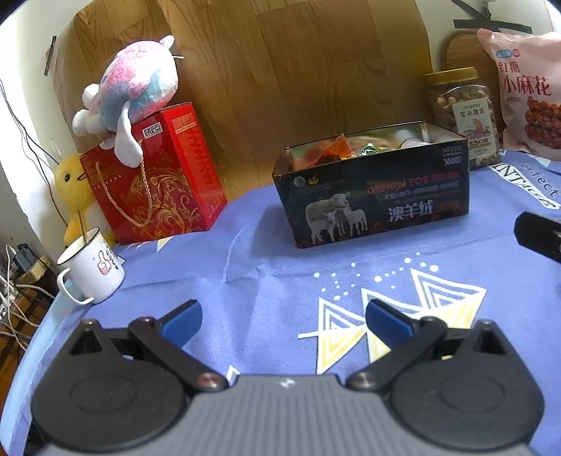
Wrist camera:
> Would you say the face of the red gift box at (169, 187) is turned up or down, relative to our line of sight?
Down.
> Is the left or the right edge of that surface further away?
The left edge.
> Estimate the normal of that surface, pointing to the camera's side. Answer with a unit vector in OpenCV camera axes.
[-0.09, 0.52, -0.85]
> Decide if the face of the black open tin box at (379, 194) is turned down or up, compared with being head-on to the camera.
Down.
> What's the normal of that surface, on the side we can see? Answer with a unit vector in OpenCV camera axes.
[-0.10, 0.50, -0.86]
